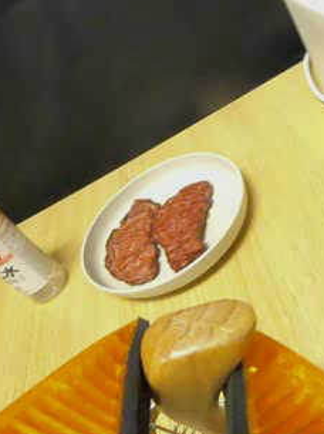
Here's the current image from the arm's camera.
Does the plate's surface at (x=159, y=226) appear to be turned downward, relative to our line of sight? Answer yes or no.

No.

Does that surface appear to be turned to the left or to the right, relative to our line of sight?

Left.

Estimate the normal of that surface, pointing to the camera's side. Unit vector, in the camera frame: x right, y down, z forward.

(-0.55, -0.60, -0.58)

